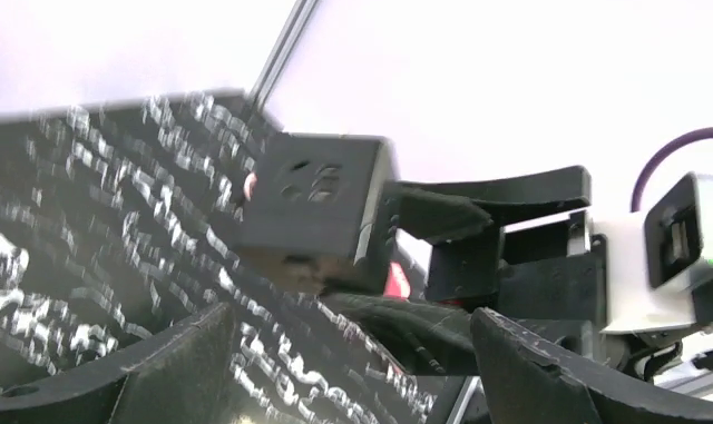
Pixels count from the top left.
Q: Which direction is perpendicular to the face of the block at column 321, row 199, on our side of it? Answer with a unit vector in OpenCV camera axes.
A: x=-0.23, y=-0.39, z=-0.89
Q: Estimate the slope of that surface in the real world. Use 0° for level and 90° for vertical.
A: 53°.
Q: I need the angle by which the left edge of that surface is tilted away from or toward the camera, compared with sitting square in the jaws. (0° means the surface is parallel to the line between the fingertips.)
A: 14° away.
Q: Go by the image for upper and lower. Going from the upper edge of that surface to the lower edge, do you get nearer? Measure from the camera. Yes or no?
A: Yes.
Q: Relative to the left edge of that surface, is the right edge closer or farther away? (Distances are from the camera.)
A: Closer.
